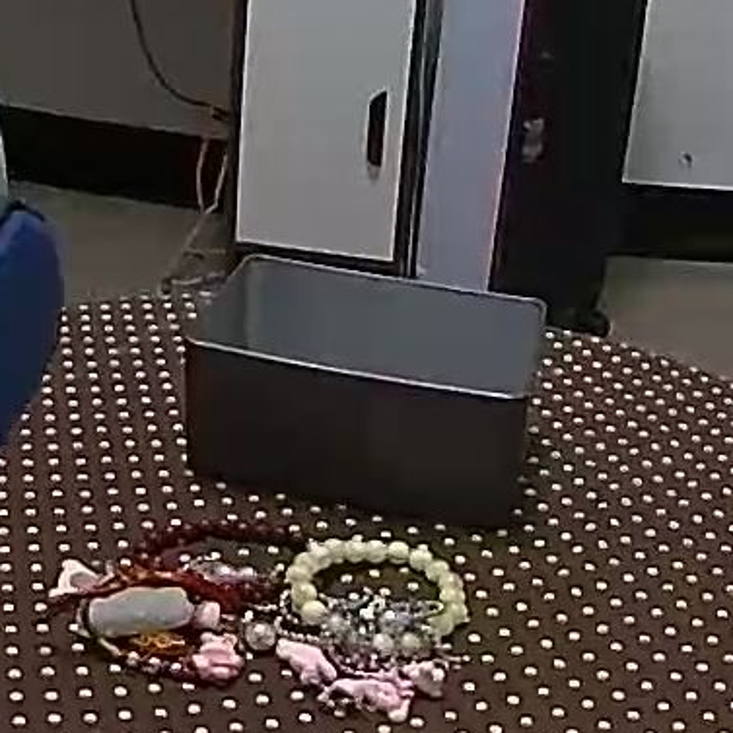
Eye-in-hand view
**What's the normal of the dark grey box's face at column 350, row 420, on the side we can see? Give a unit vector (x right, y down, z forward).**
(-0.22, 0.48, -0.85)

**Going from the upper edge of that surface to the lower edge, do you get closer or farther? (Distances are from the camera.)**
Farther.

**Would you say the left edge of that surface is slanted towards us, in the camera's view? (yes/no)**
No.

